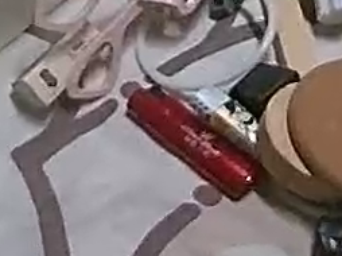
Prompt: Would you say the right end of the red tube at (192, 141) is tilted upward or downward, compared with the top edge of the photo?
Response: Down.

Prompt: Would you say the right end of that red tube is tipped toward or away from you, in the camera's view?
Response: Toward.

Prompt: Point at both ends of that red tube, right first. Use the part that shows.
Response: (254, 187) and (131, 93)

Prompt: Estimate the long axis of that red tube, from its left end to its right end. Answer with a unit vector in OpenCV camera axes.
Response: x=0.71, y=0.57, z=-0.40

